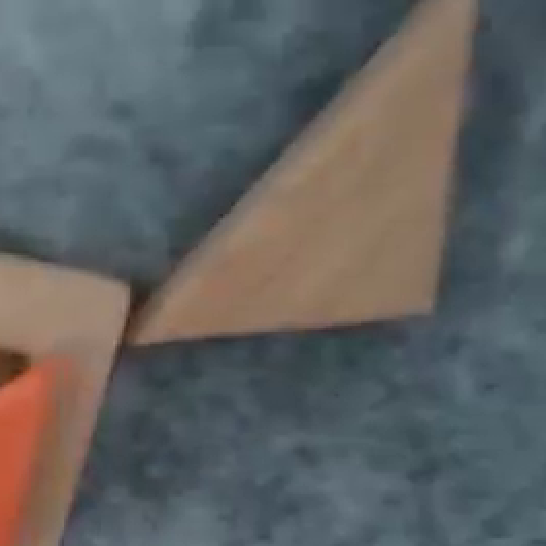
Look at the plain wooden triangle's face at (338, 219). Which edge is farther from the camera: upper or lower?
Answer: the lower edge
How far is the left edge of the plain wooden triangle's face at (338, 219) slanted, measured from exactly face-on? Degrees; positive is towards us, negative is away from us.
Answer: 21
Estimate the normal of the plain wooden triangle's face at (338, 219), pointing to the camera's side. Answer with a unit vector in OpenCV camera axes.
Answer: x=0.30, y=0.20, z=-0.93
